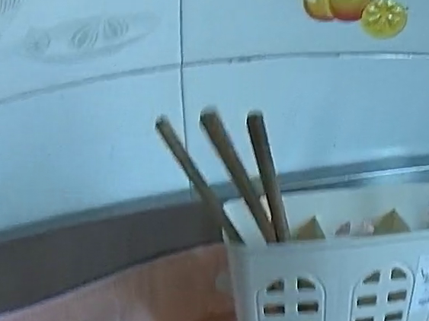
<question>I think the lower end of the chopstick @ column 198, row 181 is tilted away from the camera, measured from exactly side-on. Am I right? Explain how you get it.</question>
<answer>Ends: lower column 239, row 244; upper column 158, row 117
Axis, upper to lower (right, down, forward): [0.41, 0.69, 0.60]
Result: yes</answer>
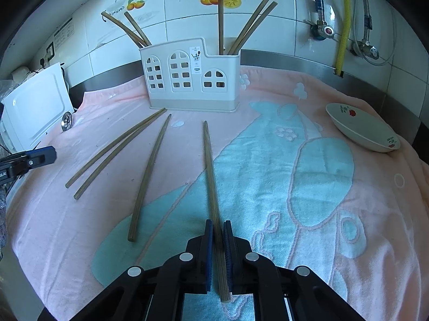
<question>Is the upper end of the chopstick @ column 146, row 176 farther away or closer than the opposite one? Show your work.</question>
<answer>Ends: upper column 170, row 113; lower column 130, row 241
Axis, lower to upper (right, down, forward): [-0.04, -0.65, 0.76]
Result: farther away</answer>
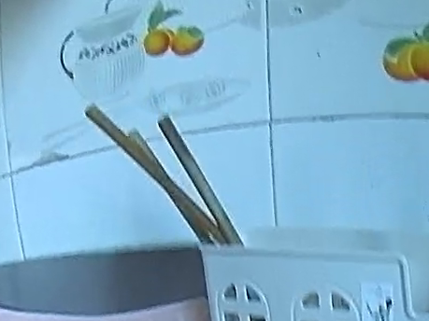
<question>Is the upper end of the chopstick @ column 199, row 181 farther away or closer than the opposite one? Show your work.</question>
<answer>Ends: upper column 162, row 116; lower column 236, row 246
Axis, lower to upper (right, down, forward): [-0.48, -0.86, -0.14]
Result: closer</answer>
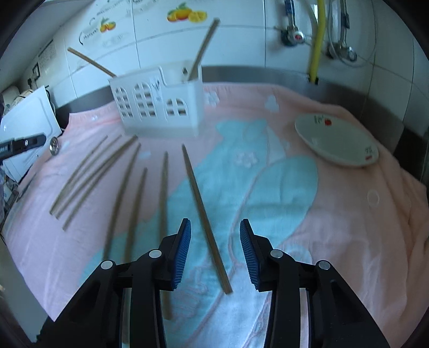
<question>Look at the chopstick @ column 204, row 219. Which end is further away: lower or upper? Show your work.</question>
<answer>Ends: lower column 229, row 293; upper column 182, row 144
Axis, upper to lower (right, down, forward): [0.29, 0.65, -0.71]
Result: upper</answer>
